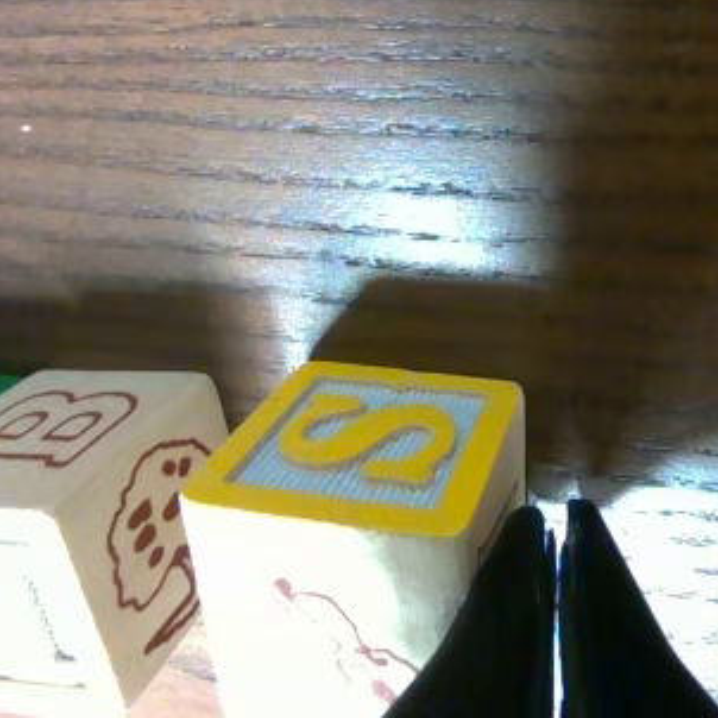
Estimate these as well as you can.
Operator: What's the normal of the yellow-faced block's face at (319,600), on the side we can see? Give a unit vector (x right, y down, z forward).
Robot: x=-0.37, y=0.46, z=-0.81
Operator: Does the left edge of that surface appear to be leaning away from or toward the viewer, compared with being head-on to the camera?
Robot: away
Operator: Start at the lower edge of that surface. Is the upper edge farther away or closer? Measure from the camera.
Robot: closer
